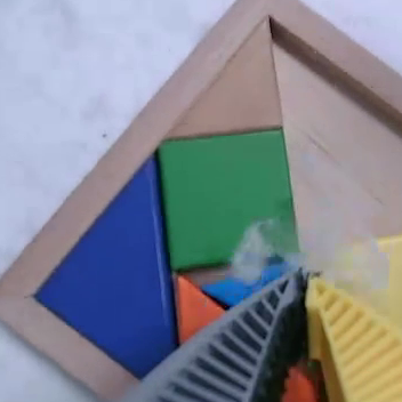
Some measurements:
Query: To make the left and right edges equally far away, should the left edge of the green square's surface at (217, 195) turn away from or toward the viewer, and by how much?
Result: turn it 6 degrees toward the viewer
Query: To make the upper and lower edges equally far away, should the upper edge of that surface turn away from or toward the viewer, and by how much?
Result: turn it 6 degrees toward the viewer
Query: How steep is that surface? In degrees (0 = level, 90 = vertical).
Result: 2 degrees
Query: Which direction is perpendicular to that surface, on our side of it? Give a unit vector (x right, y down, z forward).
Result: x=-0.14, y=-0.10, z=-0.99
